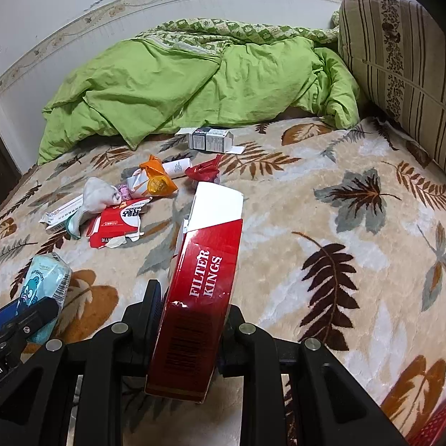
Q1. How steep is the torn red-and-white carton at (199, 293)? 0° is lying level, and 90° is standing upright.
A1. 24 deg.

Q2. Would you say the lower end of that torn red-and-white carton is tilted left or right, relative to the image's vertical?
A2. Left.

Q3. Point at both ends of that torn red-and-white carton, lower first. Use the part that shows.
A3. (171, 399) and (222, 184)

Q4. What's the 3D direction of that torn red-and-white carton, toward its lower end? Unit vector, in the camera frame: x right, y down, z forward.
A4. [-0.17, 0.91, -0.37]

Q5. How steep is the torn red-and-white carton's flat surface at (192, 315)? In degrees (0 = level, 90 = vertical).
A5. 34 deg.

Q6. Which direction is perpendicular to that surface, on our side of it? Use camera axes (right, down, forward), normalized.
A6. [0.24, -0.32, -0.92]

